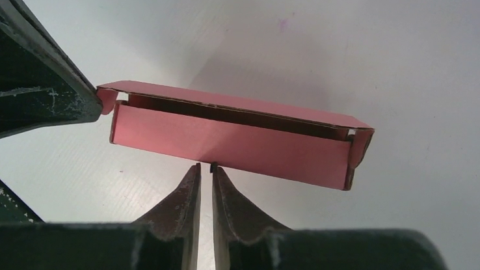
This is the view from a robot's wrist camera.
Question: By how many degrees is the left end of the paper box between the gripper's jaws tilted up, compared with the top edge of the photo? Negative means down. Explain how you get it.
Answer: Ends: left [94, 110]; right [368, 156]
Result: 10

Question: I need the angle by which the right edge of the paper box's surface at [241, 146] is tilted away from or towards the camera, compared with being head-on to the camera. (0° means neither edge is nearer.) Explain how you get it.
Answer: Normal (right, down, forward): [-0.12, 0.22, -0.97]
Result: Towards by 7 deg

